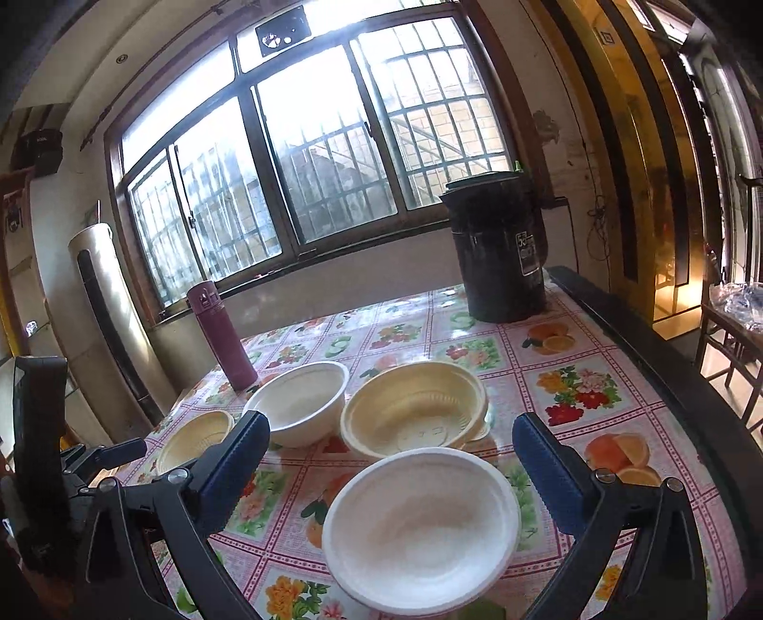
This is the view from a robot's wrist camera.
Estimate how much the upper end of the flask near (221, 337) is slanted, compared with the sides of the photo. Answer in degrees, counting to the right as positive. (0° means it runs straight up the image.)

-28

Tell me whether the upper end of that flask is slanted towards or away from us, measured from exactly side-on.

Towards.

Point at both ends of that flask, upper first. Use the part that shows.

(196, 284) and (251, 387)

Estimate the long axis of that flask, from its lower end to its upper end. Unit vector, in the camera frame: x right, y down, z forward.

x=-0.32, y=-0.88, z=-0.34

